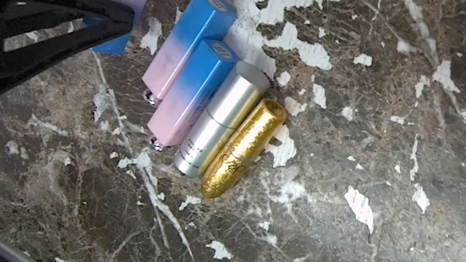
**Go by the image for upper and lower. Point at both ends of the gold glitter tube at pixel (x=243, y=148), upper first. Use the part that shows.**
(x=278, y=103) and (x=205, y=196)

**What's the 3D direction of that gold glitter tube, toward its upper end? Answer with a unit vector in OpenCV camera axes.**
(0.53, -0.69, -0.49)

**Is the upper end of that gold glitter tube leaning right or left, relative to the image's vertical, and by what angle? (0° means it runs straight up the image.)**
Right by 38°

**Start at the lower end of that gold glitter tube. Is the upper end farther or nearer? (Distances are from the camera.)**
Nearer

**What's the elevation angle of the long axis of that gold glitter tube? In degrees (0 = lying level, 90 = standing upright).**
3°

